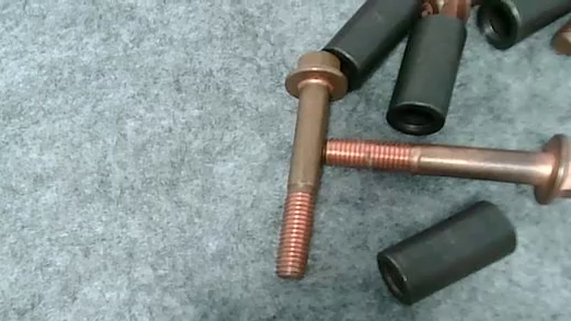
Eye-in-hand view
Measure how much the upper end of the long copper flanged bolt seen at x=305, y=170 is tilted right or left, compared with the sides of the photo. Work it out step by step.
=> Ends: upper x=320, y=51; lower x=291, y=279
Result: right by 7 degrees
